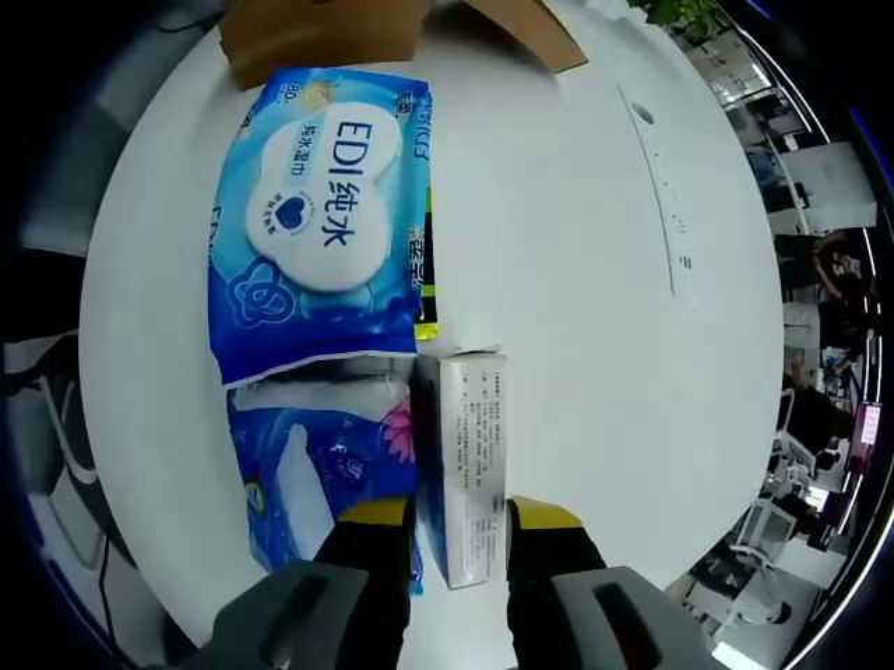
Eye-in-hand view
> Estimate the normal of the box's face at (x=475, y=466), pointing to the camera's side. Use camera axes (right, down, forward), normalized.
x=0.23, y=-0.03, z=-0.97
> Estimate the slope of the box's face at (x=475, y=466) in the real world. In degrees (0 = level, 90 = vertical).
0°
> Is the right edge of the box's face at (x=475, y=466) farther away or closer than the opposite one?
farther away
